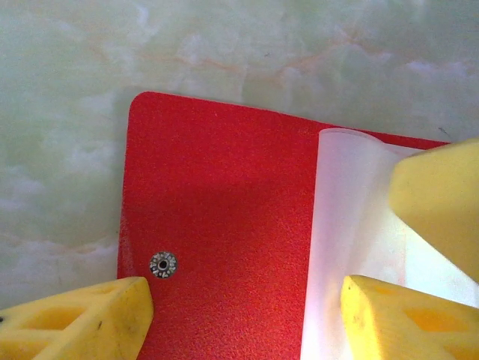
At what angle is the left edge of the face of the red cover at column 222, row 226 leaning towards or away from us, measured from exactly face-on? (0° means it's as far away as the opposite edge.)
Towards us by 10 degrees.
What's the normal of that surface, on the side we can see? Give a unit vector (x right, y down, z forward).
(0.23, -0.12, -0.97)
